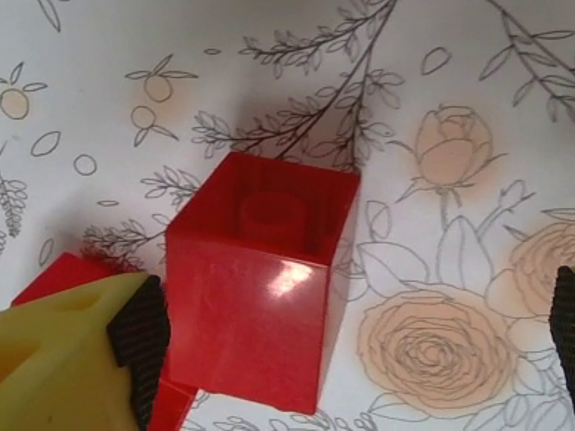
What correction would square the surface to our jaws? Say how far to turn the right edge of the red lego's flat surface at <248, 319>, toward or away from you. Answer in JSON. {"turn": "away", "degrees": 12}
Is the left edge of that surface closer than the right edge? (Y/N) N
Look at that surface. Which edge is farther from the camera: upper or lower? lower
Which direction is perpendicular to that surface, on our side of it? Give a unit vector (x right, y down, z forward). x=-0.29, y=0.54, z=-0.79
